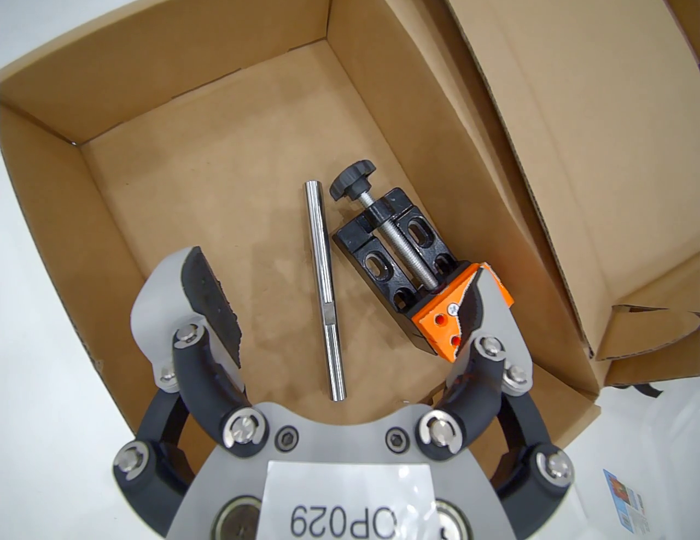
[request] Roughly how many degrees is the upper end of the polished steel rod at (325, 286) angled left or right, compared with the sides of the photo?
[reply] left by 7°
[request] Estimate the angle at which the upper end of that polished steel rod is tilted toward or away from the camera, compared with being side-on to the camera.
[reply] toward the camera by 3°
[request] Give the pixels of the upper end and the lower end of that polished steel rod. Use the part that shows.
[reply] (312, 180) and (340, 401)
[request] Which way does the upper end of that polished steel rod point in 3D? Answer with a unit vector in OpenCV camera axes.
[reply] x=-0.13, y=-0.99, z=0.01
